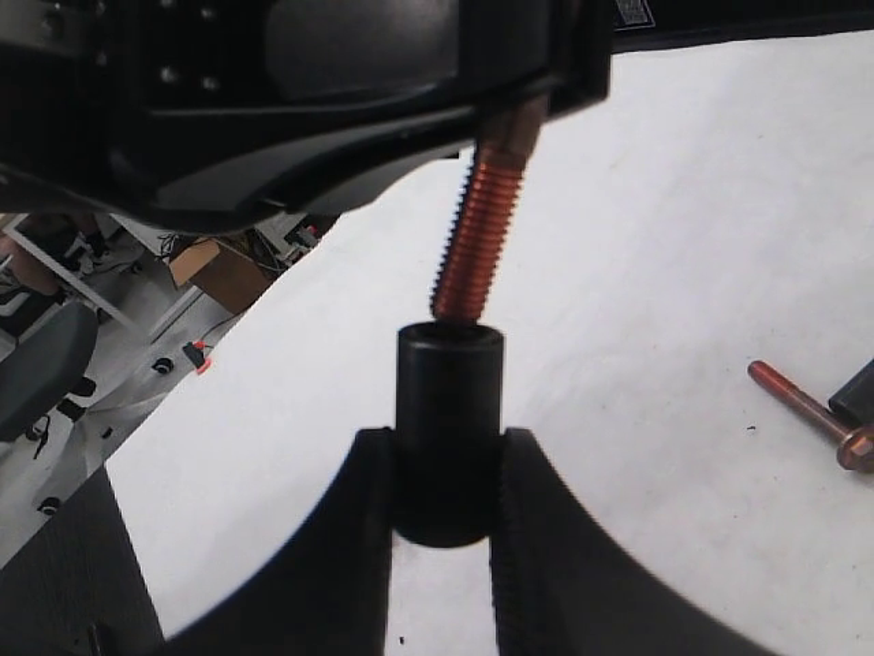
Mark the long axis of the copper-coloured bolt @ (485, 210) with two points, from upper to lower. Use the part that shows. (520, 89) and (452, 324)
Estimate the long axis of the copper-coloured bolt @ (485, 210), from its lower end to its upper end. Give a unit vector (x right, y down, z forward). [0.26, -0.91, -0.34]
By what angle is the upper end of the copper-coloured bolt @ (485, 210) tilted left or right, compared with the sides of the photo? 16° right
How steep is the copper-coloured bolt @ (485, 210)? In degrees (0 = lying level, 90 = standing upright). 37°
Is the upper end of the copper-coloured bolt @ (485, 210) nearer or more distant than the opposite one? nearer
